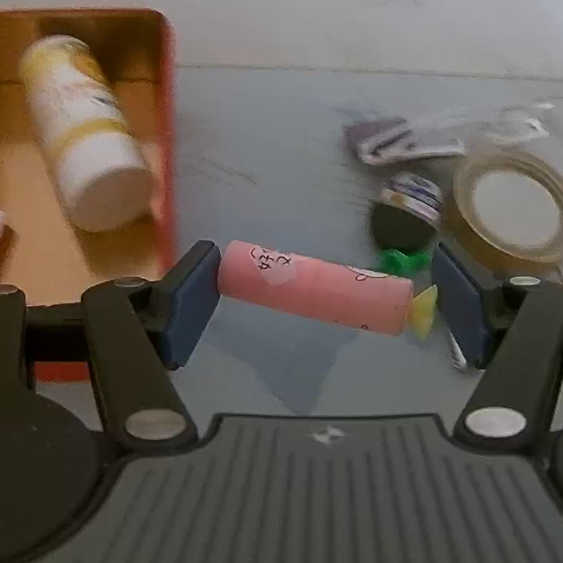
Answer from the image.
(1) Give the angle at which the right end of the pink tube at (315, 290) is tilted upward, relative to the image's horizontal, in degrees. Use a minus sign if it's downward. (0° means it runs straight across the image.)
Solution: -13
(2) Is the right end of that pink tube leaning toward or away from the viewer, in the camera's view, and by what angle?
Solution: 0°
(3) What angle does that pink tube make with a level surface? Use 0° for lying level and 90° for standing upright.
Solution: 1°
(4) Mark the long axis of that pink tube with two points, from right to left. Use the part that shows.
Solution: (412, 312) and (219, 266)
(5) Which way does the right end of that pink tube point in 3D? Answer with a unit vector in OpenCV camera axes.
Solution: [0.97, 0.24, -0.05]
